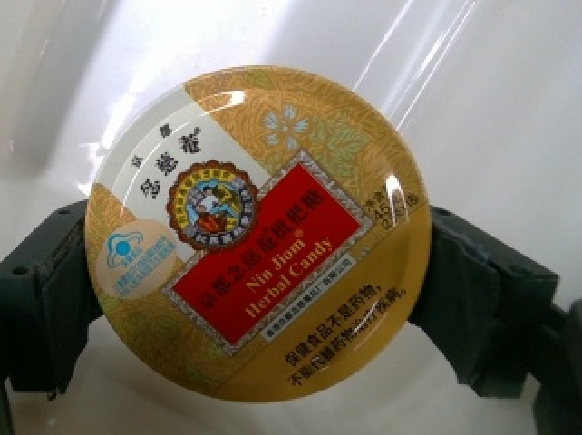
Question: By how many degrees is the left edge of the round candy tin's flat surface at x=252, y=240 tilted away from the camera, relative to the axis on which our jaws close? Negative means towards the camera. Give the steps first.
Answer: Normal (right, down, forward): [0.17, 0.17, -0.97]
Line between the fingertips: [0.98, 0.00, 0.21]
Result: 2

